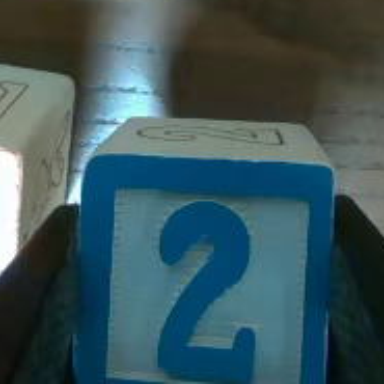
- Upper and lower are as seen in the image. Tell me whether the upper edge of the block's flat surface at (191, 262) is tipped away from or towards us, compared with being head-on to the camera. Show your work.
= Normal (right, down, forward): x=-0.06, y=0.19, z=-0.98
Result: Towards us
